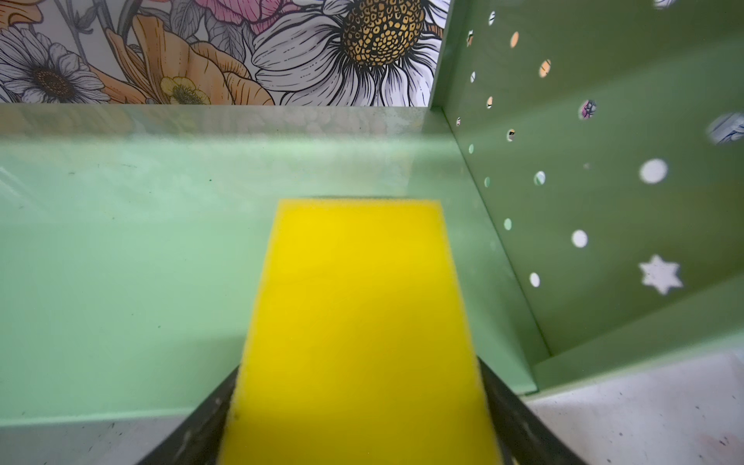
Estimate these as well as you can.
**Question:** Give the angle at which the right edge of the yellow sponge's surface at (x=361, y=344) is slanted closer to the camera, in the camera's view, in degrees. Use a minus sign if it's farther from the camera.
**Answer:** -2

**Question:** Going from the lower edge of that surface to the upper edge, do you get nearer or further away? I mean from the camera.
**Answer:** further away

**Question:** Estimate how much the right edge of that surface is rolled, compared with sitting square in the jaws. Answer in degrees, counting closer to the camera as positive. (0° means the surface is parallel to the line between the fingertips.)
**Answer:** -2

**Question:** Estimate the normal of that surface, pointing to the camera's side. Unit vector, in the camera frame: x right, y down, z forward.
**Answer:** x=0.06, y=-0.61, z=-0.79

